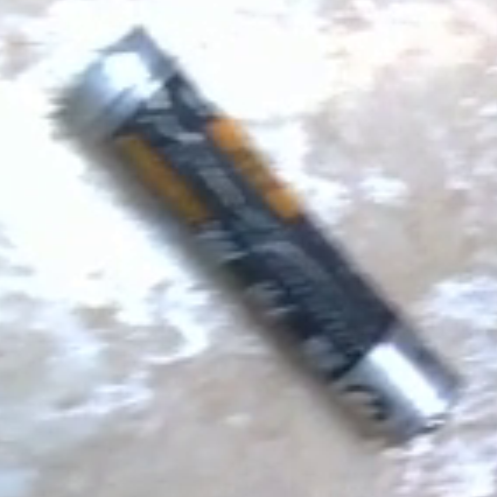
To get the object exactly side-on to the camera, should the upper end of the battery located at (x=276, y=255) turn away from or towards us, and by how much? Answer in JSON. {"turn": "away", "degrees": 5}
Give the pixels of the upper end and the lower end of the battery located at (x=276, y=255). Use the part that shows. (x=97, y=59) and (x=435, y=428)
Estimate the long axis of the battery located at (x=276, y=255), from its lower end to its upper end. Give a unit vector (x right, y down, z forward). (-0.69, -0.72, -0.08)
